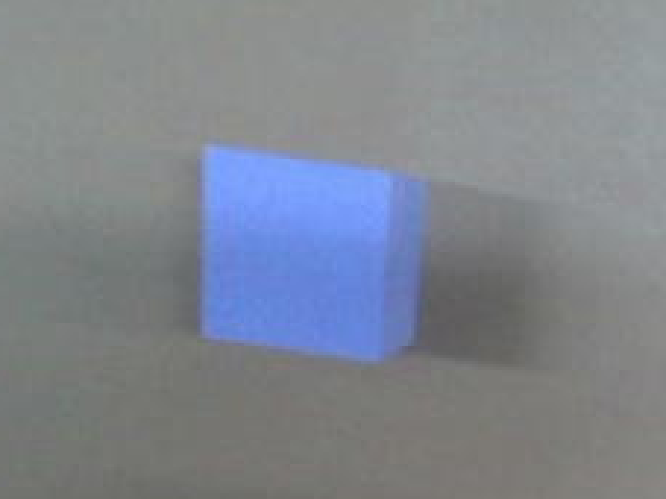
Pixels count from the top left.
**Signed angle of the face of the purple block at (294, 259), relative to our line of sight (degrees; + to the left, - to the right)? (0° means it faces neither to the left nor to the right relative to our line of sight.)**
16

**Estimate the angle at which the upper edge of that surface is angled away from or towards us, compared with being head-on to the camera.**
towards by 4°

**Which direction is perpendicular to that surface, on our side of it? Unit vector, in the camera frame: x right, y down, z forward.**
[-0.25, 0.06, -0.97]

